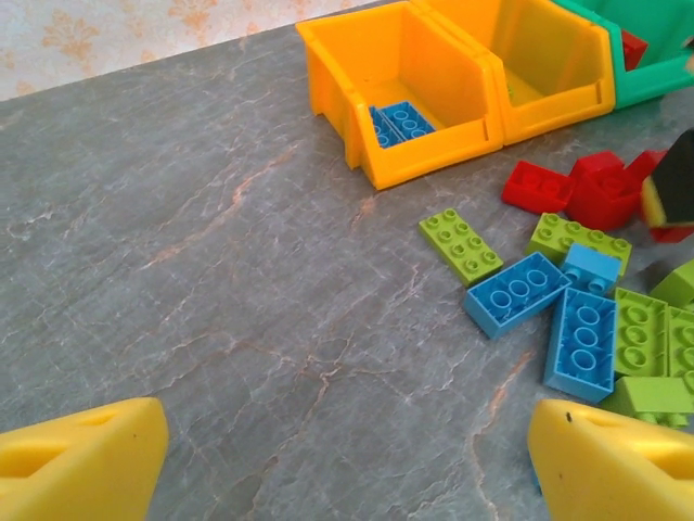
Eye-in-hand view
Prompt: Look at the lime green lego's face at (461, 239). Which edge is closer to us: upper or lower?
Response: The lower edge

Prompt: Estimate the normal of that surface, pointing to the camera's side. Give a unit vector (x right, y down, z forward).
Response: x=-0.06, y=-0.59, z=-0.81

